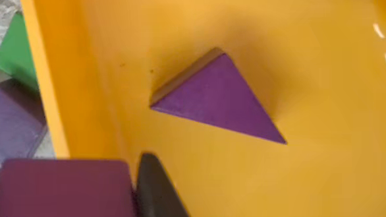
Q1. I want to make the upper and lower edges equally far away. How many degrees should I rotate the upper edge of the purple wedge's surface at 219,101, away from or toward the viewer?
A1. Turn it away from the viewer by 9°

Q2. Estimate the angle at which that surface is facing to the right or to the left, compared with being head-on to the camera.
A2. Right by 7°

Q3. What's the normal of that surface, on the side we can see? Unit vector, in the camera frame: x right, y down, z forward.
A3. [0.07, 0.17, -0.98]

